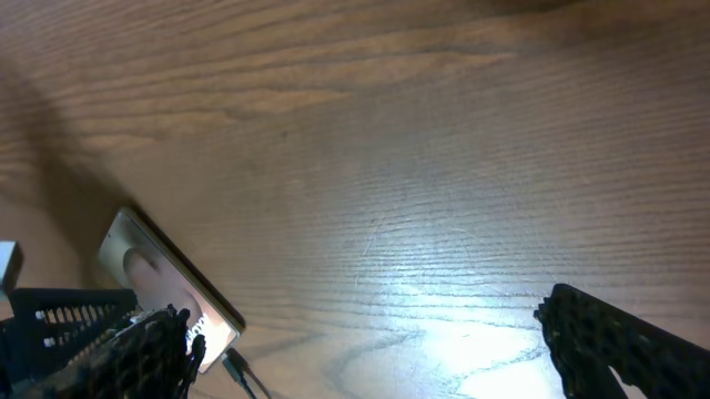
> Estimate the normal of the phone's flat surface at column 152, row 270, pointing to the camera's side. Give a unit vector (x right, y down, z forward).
x=-0.32, y=0.23, z=-0.92
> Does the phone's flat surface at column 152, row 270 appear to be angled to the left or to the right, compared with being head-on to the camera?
to the left
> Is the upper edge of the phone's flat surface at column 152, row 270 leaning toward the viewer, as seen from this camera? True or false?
true
